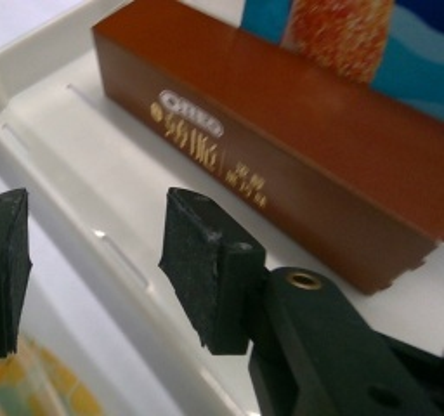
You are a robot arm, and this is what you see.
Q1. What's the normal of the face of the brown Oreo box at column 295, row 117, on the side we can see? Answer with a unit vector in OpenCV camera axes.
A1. x=0.12, y=-0.52, z=-0.85

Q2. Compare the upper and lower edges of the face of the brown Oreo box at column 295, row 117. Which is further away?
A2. Upper

